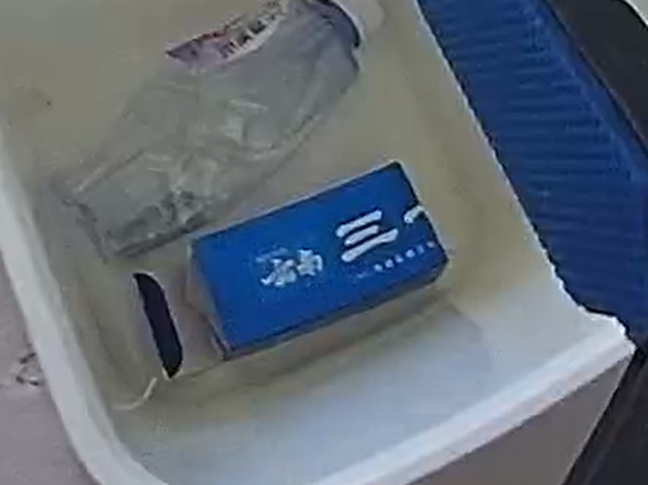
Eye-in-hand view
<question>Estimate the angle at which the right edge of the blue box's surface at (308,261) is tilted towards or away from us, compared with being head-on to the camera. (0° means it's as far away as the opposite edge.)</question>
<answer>away by 12 degrees</answer>
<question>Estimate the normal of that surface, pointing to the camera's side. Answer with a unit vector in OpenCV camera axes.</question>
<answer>x=0.21, y=-0.04, z=-0.98</answer>
